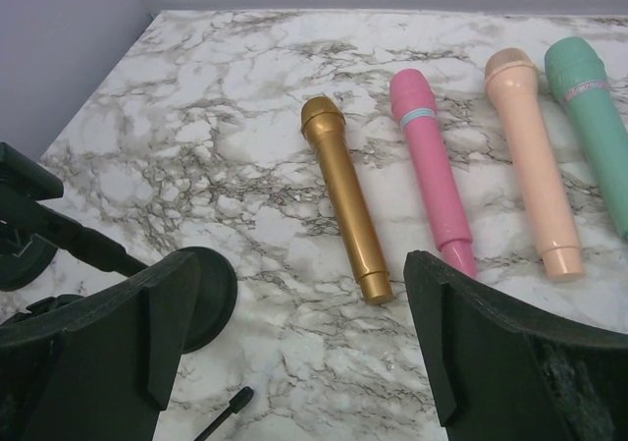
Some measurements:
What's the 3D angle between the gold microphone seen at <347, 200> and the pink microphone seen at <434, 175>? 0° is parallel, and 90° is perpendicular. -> 7 deg
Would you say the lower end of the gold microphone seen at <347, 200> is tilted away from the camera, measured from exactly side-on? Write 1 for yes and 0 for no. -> 0
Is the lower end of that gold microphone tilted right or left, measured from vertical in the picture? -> right
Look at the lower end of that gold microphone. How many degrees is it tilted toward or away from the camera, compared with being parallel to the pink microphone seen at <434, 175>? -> toward the camera by 2 deg
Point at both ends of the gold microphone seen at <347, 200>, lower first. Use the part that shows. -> <380, 304> and <314, 97>
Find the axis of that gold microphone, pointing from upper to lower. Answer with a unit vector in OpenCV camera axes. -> x=0.22, y=0.85, z=-0.47
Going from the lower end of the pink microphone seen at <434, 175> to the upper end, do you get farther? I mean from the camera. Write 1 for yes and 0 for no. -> 1
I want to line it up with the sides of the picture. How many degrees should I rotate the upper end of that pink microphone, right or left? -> turn it right by 17 deg
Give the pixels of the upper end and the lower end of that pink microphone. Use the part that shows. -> <402, 70> and <465, 279>
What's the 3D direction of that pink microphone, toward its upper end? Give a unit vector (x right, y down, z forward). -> x=-0.11, y=-0.89, z=0.43
